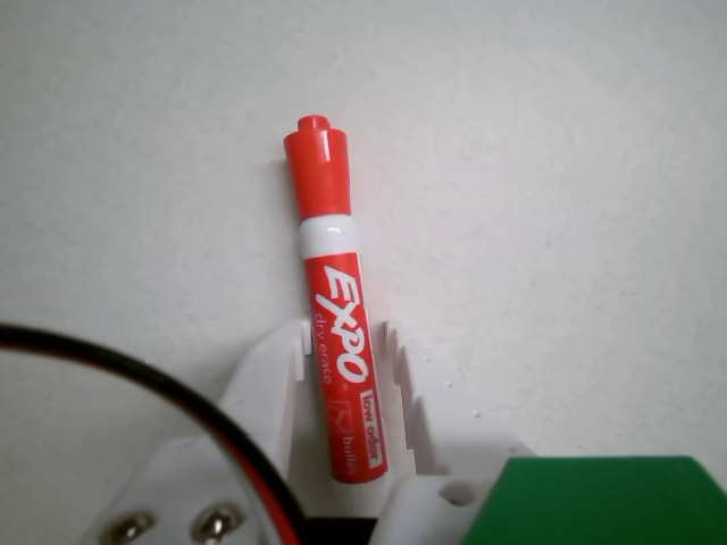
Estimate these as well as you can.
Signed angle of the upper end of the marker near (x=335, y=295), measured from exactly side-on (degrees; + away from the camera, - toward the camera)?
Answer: -5
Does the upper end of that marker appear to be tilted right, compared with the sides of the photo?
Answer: no
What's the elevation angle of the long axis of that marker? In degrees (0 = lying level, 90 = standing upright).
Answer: 0 degrees
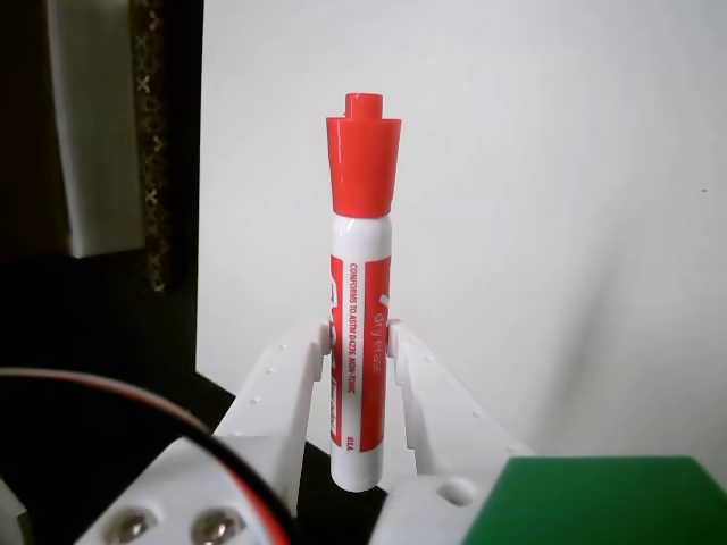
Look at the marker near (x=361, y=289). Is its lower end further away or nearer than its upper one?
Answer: further away
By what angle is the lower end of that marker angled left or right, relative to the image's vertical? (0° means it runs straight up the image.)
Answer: left by 1 degree
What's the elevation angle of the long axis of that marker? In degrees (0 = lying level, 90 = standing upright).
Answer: 3 degrees
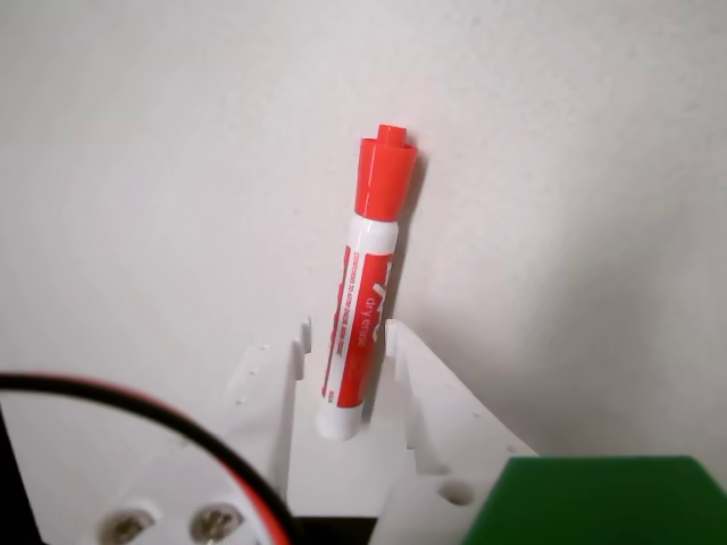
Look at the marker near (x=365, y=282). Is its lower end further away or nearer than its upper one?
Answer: further away
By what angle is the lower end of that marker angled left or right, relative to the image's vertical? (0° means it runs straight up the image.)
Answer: left by 11 degrees
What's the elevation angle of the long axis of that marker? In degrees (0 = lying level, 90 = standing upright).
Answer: 0 degrees
